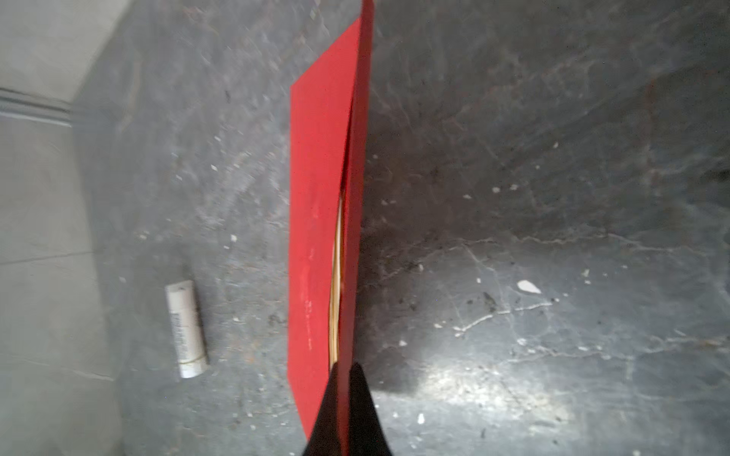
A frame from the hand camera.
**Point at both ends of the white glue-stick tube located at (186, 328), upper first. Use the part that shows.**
(176, 282) and (195, 376)

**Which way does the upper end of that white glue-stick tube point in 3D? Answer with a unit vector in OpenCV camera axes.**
(-0.19, -0.98, -0.03)

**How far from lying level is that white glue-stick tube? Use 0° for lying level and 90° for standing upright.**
1°

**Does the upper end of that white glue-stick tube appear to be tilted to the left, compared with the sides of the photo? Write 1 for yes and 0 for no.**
1

